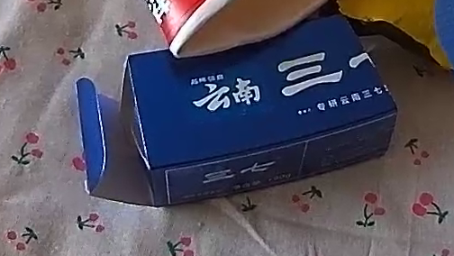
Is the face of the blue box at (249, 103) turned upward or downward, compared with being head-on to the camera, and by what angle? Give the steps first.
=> Normal (right, down, forward): (0.07, -0.40, -0.92)
Result: 26 degrees up
